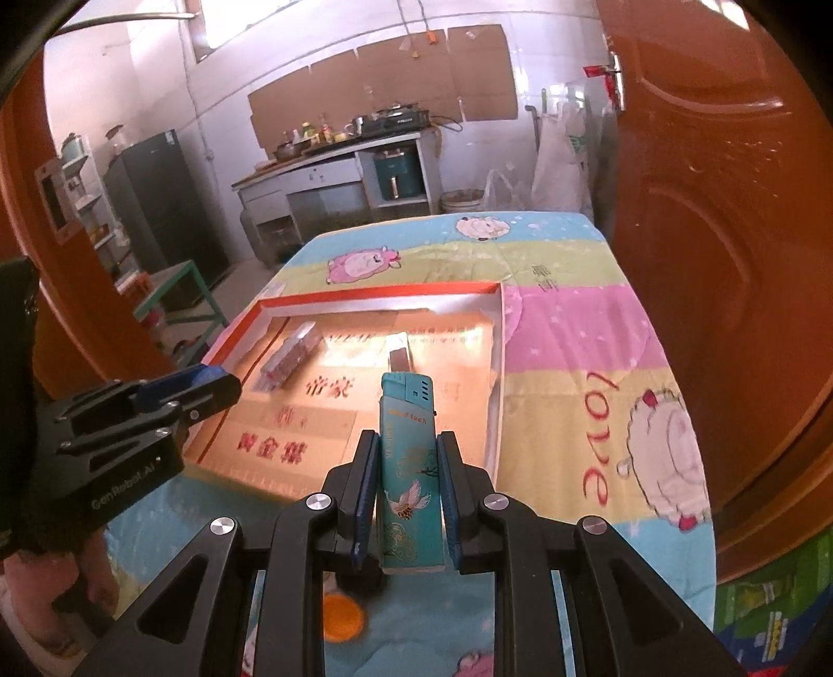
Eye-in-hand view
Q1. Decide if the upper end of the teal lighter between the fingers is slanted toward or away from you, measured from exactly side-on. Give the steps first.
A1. Ends: upper (407, 371); lower (411, 572)
Axis, lower to upper (right, down, forward): x=-0.03, y=-0.77, z=0.63
Result: away

